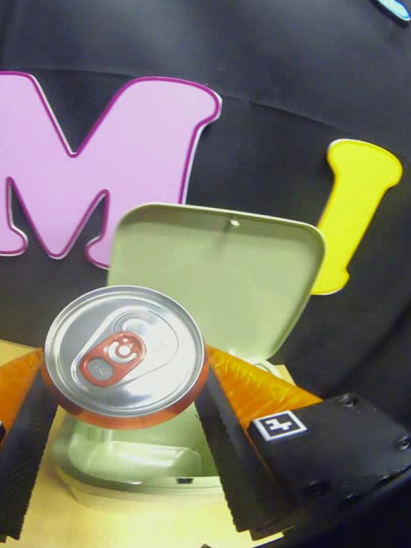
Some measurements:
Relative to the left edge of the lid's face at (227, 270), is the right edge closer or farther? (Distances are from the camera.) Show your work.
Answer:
Normal (right, down, forward): (0.10, 0.46, -0.88)
Result: farther
